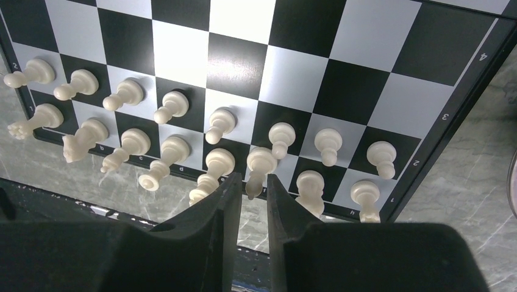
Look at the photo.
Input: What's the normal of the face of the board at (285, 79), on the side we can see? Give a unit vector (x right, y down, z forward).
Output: [-0.19, 0.54, -0.82]
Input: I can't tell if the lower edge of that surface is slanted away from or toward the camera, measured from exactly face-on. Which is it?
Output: Away.
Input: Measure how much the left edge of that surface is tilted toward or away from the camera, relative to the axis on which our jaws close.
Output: 10° away.
